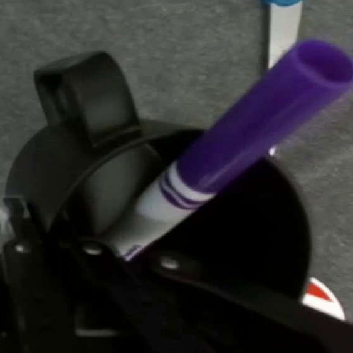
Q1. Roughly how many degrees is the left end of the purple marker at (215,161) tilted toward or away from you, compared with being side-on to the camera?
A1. Away by 48 deg.

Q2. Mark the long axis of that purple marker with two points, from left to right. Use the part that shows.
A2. (114,248) and (343,52)

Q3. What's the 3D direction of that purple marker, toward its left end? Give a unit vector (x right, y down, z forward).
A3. (-0.47, 0.48, 0.74)

